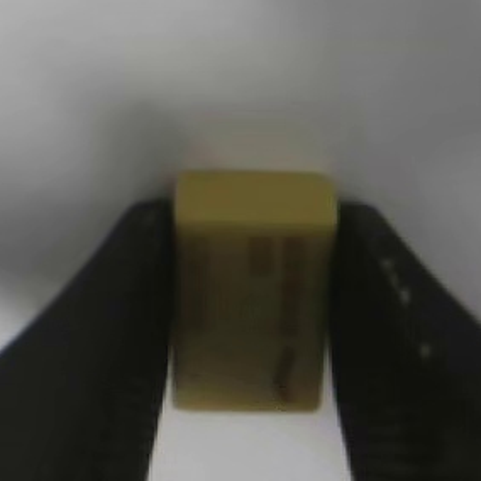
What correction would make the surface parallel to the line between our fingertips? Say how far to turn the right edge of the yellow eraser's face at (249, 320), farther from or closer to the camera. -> turn it farther from the camera by 1°
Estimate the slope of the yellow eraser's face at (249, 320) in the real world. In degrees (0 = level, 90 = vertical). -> 2°
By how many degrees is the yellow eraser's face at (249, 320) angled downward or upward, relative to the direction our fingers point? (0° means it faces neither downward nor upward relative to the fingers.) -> upward by 1°
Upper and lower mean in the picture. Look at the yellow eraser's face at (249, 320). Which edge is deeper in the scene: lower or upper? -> the lower edge
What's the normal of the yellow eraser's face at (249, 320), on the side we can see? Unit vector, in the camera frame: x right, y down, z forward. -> (-0.01, 0.55, -0.83)
